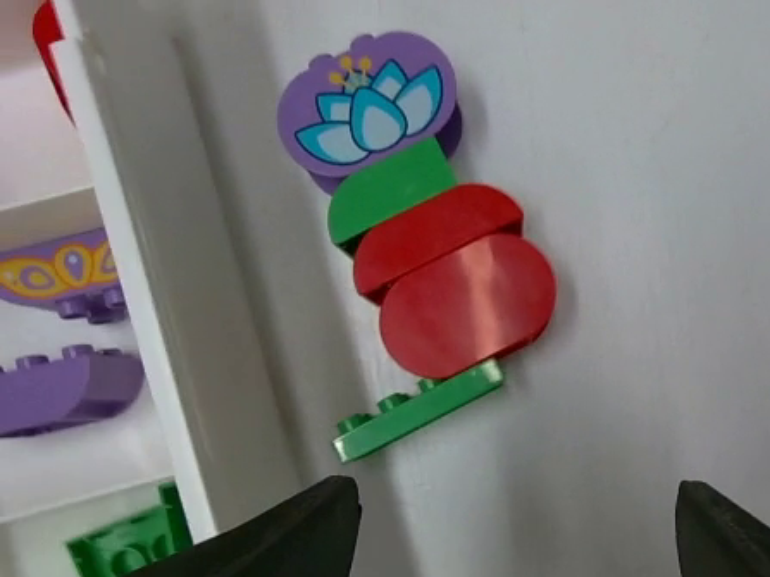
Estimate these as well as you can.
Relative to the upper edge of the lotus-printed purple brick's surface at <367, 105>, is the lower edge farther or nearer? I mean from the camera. nearer
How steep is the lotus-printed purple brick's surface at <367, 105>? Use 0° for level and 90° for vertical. 0°
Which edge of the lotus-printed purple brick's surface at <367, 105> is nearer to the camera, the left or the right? the right edge
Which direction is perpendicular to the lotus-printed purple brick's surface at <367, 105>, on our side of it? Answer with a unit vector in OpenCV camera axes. [-0.18, -0.16, -0.97]
